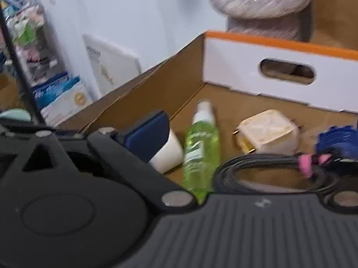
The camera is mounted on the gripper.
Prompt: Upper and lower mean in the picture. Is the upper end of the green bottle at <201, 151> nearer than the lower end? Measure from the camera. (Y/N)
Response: N

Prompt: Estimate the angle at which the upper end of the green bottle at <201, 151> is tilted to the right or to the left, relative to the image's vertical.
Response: to the right by 6 deg

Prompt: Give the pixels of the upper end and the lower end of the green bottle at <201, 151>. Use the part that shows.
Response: <207, 100> and <196, 202>

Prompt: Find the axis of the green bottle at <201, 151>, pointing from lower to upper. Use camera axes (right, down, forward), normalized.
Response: [0.15, -0.65, 0.75]

